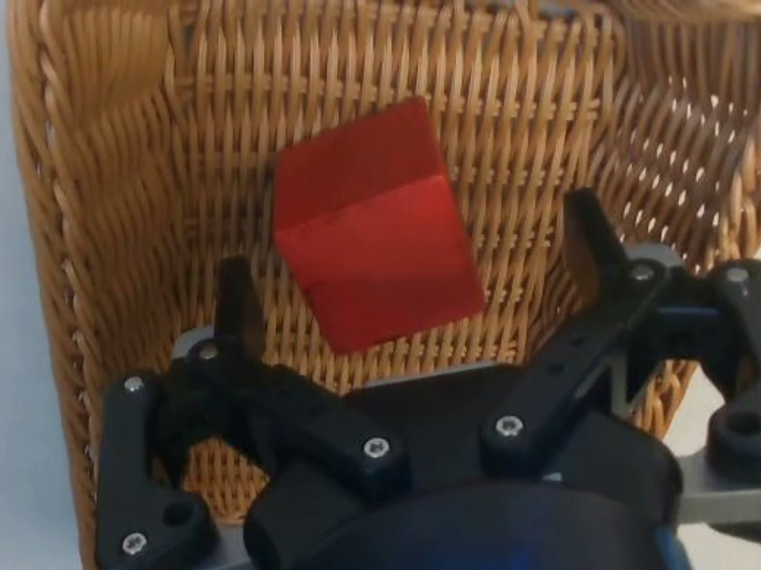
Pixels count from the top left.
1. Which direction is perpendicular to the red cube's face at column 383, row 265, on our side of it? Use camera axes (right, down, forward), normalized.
[0.02, 0.58, -0.81]
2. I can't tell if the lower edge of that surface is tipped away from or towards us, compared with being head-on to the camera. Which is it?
Away
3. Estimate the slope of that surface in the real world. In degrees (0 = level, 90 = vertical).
1 deg
